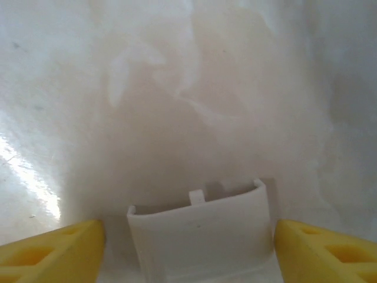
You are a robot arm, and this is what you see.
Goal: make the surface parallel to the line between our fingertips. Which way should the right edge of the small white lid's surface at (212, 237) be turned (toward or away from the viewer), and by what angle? turn it toward the viewer by 7 deg
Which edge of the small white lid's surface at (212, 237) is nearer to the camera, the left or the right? left
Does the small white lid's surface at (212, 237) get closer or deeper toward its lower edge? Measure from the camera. deeper
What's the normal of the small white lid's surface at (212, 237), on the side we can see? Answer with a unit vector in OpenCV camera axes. [0.12, 0.17, -0.98]
